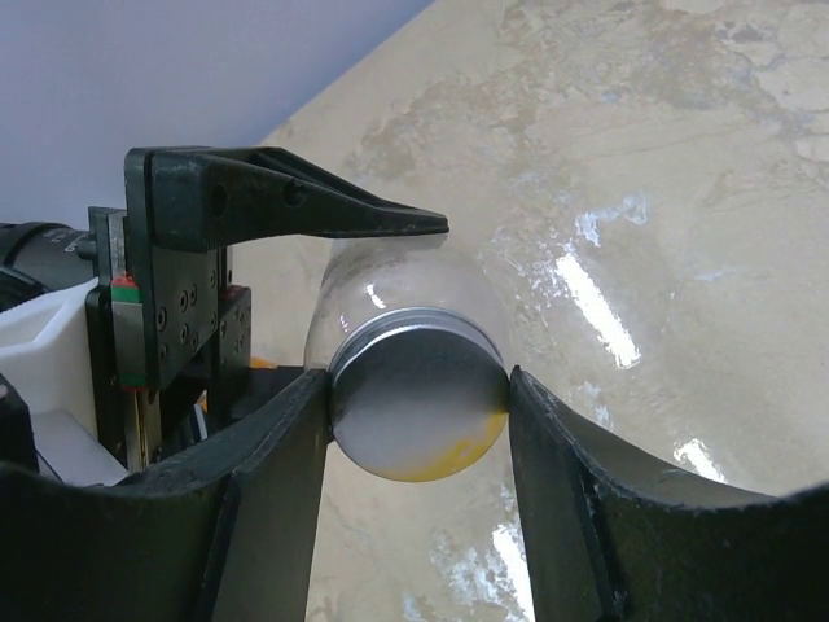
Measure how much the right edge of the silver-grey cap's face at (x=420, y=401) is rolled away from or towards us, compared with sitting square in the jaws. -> away by 3°
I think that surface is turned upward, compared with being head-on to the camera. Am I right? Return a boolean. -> false
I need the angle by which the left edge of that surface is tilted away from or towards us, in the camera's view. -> towards by 3°
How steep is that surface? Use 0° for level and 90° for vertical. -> 49°
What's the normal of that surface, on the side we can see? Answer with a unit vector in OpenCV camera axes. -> [0.03, 0.40, -0.91]
